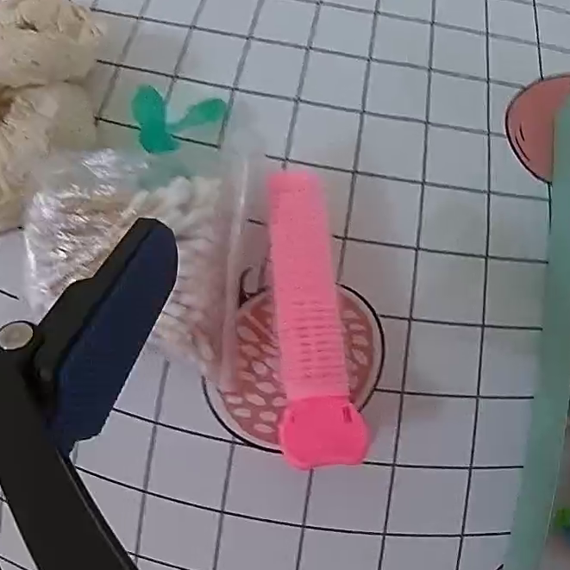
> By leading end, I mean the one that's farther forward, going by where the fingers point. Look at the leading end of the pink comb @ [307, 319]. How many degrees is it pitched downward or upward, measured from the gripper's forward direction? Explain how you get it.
Ends: upper [294, 170]; lower [327, 467]
Axis, lower to upper (right, down, forward): x=-0.07, y=-0.97, z=0.24
Fingers: x=0.15, y=-0.61, z=0.78
Result: 39 degrees upward
